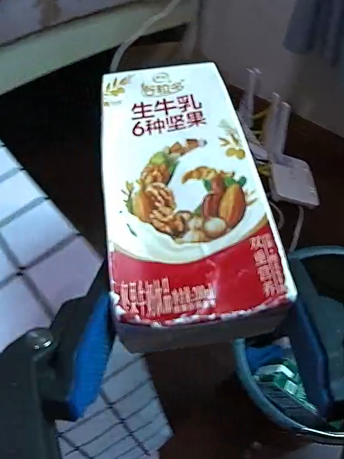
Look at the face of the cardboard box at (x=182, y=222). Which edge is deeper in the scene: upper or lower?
Upper

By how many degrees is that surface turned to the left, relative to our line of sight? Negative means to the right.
5

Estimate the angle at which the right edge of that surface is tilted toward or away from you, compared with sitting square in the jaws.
3° toward

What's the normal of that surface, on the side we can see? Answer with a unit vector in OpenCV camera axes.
x=-0.10, y=-0.48, z=-0.87

